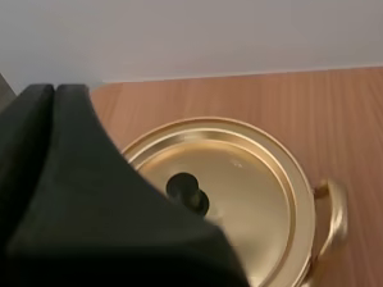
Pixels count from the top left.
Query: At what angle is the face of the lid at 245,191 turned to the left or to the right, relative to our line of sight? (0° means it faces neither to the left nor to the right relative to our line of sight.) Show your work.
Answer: Normal (right, down, forward): x=-0.27, y=-0.62, z=-0.74
Result: left by 14°
